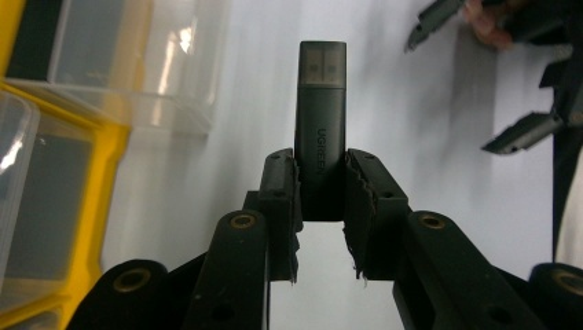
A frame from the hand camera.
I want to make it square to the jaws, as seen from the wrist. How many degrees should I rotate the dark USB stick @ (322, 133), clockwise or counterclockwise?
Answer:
0 degrees
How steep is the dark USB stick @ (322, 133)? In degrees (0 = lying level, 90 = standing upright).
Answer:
13 degrees
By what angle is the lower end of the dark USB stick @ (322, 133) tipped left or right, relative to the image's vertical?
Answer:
0 degrees
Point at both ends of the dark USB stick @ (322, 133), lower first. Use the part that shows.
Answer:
(322, 220) and (322, 41)
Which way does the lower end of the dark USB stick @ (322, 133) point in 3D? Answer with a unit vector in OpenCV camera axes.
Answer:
(0.01, 1.00, 0.08)
